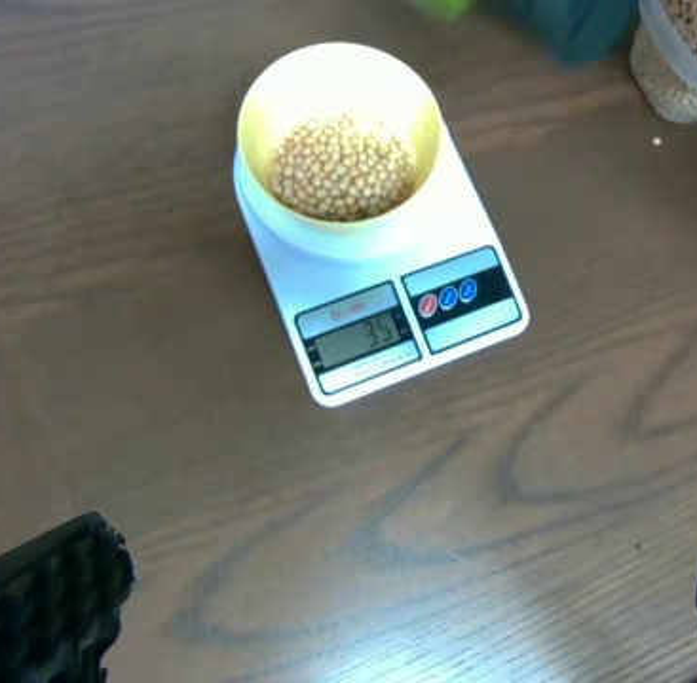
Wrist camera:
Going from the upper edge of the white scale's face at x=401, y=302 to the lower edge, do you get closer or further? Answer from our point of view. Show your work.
Normal (right, down, forward): x=0.03, y=-0.16, z=-0.99
Result: Closer
